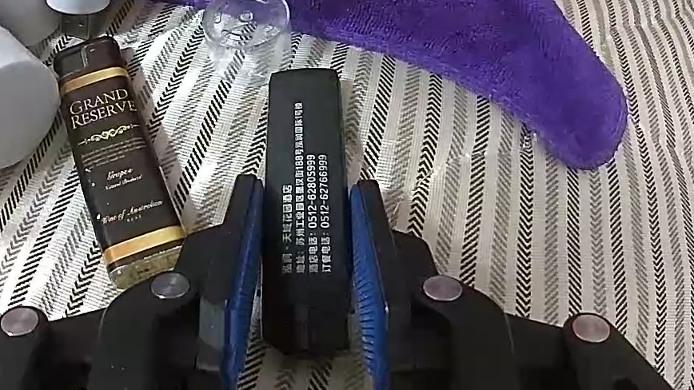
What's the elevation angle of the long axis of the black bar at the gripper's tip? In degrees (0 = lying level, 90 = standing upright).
3°
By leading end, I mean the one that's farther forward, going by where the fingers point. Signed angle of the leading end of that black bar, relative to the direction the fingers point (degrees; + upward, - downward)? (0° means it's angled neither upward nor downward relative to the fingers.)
38
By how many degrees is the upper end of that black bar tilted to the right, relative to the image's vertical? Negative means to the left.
0
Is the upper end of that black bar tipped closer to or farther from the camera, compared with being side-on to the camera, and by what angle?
Farther by 22°
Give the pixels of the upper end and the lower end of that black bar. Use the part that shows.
column 305, row 69 and column 306, row 359
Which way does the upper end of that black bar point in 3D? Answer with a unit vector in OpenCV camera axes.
(-0.04, -0.93, 0.37)
